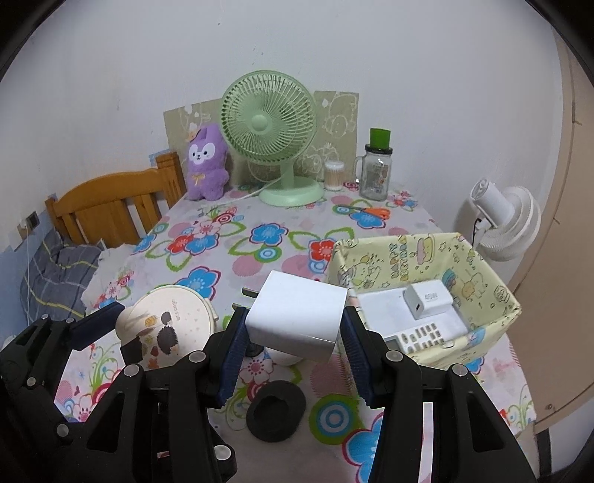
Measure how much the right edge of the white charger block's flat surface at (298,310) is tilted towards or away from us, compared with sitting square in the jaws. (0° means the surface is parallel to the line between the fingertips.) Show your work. Normal (right, down, forward): x=0.00, y=-0.74, z=-0.67
Line between the fingertips: x=1.00, y=0.00, z=0.01
Result: 0 deg
